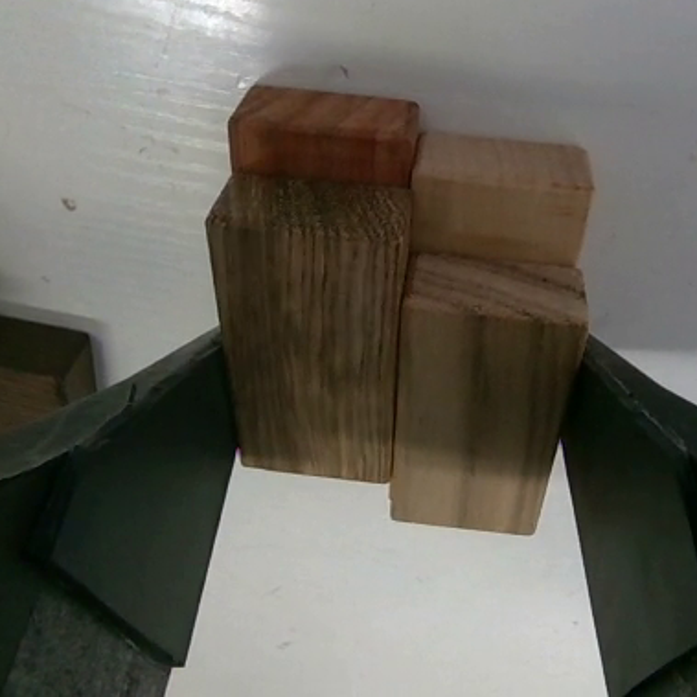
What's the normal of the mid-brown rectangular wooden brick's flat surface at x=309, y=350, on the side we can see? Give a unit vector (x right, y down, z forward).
x=-0.17, y=0.64, z=-0.75
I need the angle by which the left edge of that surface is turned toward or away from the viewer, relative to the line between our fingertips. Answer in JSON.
{"direction": "away", "degrees": 4}
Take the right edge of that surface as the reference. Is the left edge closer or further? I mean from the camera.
further
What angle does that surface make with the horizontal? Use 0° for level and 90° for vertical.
3 degrees
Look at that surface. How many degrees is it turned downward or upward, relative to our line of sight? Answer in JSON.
{"direction": "down", "degrees": 41}
